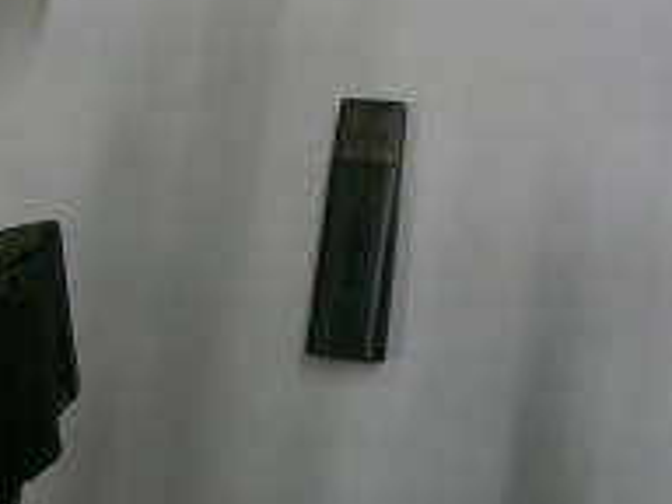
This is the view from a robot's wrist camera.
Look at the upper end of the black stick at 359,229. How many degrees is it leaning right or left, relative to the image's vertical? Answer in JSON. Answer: {"direction": "right", "degrees": 7}
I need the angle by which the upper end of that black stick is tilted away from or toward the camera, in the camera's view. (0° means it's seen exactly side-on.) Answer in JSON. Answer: {"direction": "away", "degrees": 10}
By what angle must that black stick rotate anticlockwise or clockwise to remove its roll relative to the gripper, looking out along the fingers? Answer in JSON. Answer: {"turn": "anticlockwise", "degrees": 7}
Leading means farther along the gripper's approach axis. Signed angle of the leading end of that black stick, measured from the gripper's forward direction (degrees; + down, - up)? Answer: -62
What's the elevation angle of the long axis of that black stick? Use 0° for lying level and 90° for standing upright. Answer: 2°
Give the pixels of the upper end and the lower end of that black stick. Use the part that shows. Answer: 375,99 and 343,360
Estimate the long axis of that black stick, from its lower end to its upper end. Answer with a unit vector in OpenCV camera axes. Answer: [0.12, -0.98, 0.14]
